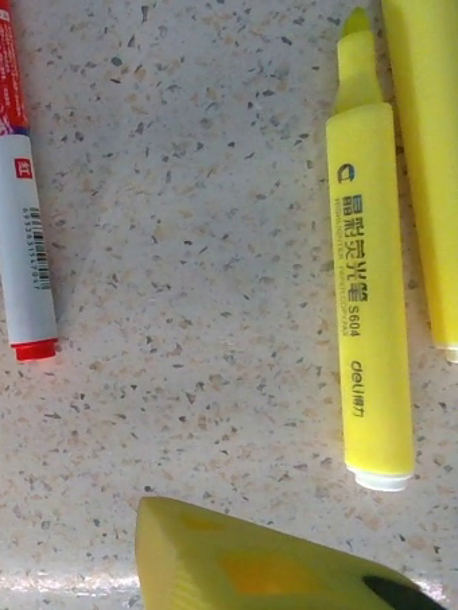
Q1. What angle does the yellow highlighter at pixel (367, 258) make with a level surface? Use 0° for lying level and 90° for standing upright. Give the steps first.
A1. Ends: upper (352, 11); lower (381, 490)
Axis, lower to upper (right, down, forward): (-0.07, -1.00, -0.01)
Up: (0.03, 0.03, -1.00)
Result: 1°.

